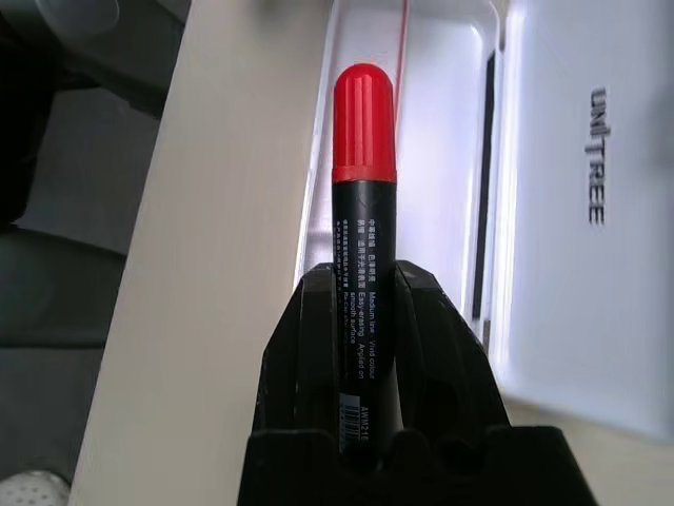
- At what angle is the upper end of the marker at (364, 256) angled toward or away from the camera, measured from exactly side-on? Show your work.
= Ends: upper (361, 64); lower (367, 451)
Axis, lower to upper (right, down, forward): x=-0.01, y=-1.00, z=0.08
Result: 5° away from the camera
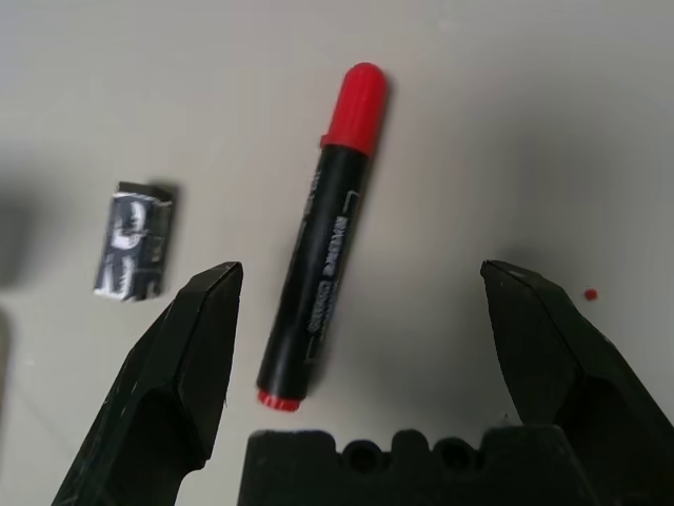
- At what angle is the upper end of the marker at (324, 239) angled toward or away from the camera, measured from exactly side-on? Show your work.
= Ends: upper (371, 63); lower (278, 410)
Axis, lower to upper (right, down, forward): x=0.26, y=-0.97, z=0.01
Result: 2° away from the camera
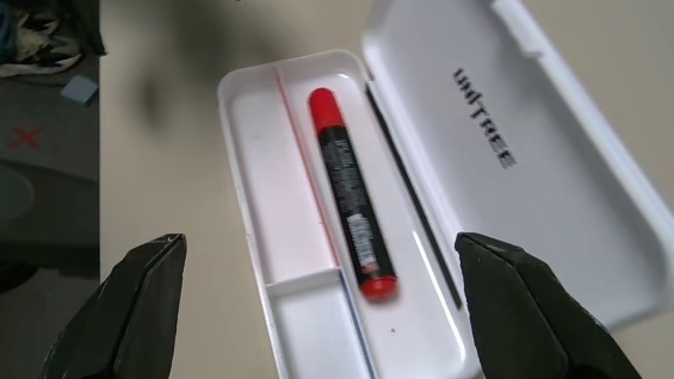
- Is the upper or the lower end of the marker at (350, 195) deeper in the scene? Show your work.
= Ends: lower (382, 299); upper (316, 89)
Axis, upper to lower (right, down, forward): x=0.25, y=0.83, z=-0.50
Result: The upper end
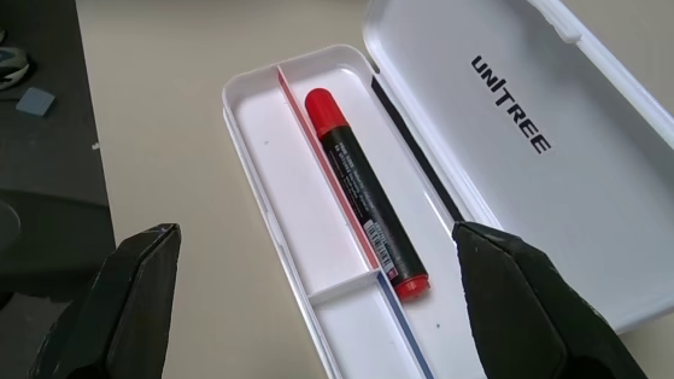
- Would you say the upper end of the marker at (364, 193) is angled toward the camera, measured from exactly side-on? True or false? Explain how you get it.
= Ends: upper (311, 91); lower (418, 296)
Axis, lower to upper (right, down, forward): x=-0.39, y=-0.80, z=0.45
Result: False
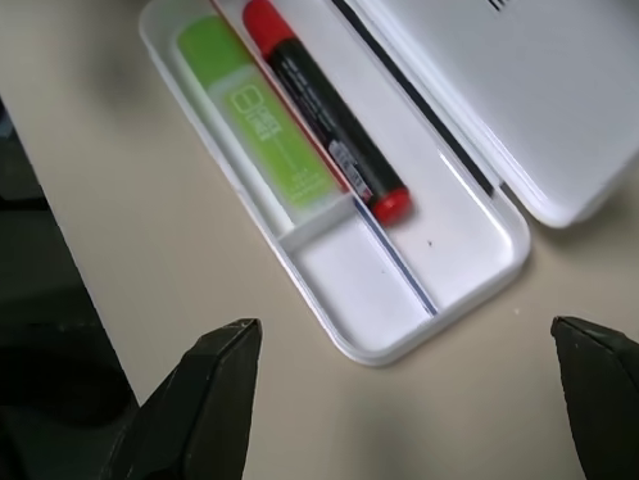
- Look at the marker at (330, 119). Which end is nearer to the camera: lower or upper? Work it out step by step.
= Ends: upper (246, 5); lower (404, 217)
Axis, lower to upper (right, down, forward): x=-0.51, y=-0.76, z=0.40
Result: The lower end
